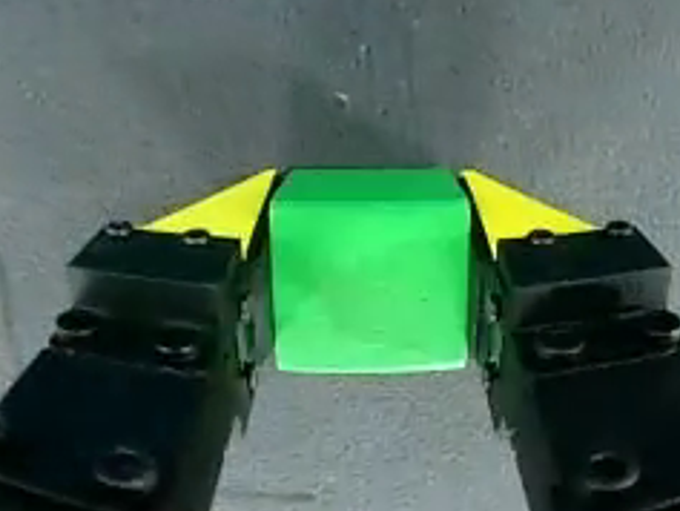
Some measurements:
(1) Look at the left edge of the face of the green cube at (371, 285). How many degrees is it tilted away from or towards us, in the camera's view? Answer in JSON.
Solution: {"direction": "towards", "degrees": 3}
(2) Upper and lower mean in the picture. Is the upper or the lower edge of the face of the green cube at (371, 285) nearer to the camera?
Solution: upper
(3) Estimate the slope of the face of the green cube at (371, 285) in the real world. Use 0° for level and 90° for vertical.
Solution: 2 deg
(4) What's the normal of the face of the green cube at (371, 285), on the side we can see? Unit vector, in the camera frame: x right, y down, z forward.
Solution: x=0.00, y=0.35, z=-0.94
